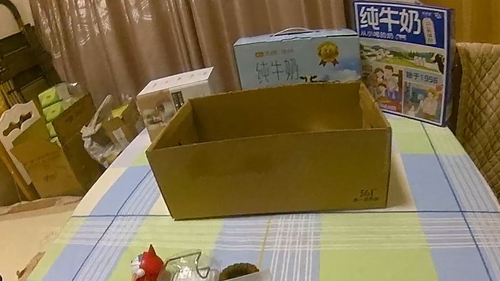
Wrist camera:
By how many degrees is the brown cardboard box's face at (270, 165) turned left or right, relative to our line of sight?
left by 4 degrees

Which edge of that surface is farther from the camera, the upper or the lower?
lower

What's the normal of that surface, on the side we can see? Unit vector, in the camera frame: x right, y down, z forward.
(-0.12, 0.47, -0.88)

